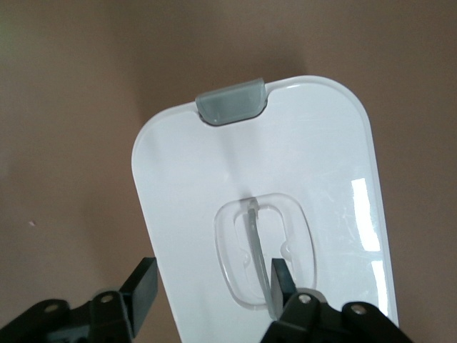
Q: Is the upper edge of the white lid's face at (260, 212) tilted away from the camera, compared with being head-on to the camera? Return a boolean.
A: false
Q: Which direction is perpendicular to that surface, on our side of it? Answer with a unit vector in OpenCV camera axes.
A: x=-0.12, y=0.21, z=-0.97
